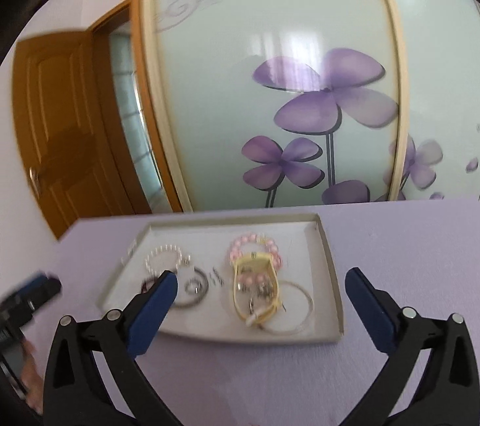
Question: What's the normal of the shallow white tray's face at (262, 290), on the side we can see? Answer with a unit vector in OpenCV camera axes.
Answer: (-0.17, -0.81, -0.56)

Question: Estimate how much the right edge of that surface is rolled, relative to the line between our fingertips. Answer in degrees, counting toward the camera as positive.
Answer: 6

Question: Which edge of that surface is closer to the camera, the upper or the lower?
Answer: Lower.

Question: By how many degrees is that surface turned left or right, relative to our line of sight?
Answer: 7° left.

